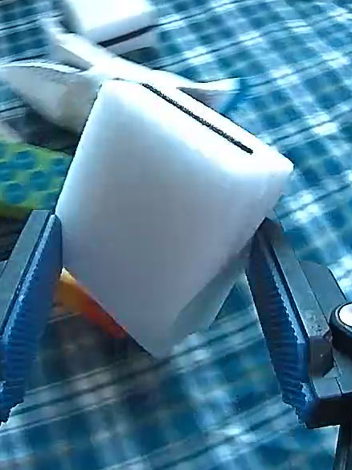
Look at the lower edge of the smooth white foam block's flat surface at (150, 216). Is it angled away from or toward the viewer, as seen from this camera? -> away
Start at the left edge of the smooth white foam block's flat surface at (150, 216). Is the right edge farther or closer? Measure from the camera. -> closer
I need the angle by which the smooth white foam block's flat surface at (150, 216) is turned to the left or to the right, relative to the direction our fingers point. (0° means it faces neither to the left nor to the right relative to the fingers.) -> 28 deg left
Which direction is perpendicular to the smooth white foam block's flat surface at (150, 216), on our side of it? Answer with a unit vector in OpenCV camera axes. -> (-0.42, 0.30, -0.85)
